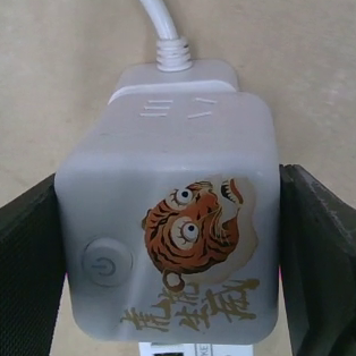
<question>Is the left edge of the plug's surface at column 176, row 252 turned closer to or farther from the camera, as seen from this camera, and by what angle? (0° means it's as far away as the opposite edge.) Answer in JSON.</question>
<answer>{"direction": "farther", "degrees": 6}</answer>
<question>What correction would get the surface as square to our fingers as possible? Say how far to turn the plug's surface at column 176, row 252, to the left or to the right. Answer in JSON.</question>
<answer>{"turn": "right", "degrees": 3}</answer>
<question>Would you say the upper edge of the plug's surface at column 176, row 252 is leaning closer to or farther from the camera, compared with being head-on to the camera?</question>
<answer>closer</answer>
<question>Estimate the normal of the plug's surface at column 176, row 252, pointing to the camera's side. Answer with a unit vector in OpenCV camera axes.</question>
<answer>x=-0.09, y=0.32, z=-0.94</answer>
